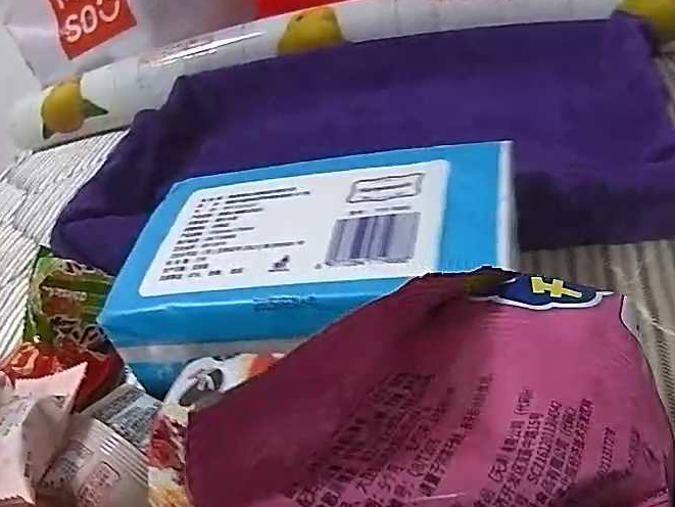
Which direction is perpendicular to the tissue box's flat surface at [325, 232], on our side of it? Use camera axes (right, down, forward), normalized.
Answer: x=-0.28, y=-0.73, z=-0.62
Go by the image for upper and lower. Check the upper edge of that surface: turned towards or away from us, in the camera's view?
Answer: away from us
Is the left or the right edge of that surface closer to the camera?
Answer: the right edge
